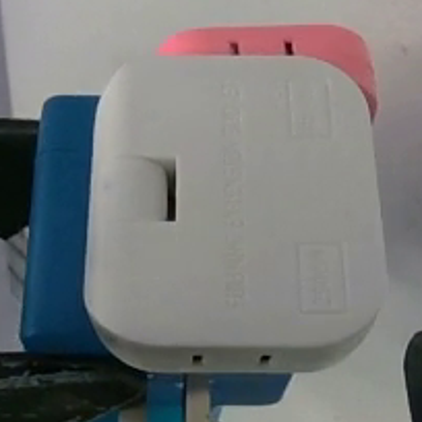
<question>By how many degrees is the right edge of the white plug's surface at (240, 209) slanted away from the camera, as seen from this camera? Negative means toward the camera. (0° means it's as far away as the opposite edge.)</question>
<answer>3</answer>
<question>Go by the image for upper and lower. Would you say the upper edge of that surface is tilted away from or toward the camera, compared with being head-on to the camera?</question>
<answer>away</answer>
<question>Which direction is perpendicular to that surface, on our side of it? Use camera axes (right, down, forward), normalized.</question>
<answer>[0.01, -0.46, -0.89]</answer>
